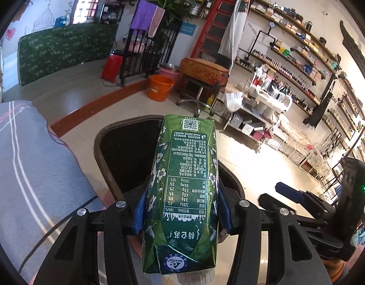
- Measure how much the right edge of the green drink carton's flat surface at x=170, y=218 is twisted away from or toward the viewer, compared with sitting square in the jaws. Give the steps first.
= Normal (right, down, forward): (0.06, -0.52, -0.85)
Line between the fingertips: (1.00, 0.01, 0.01)
Result: 3° away from the viewer
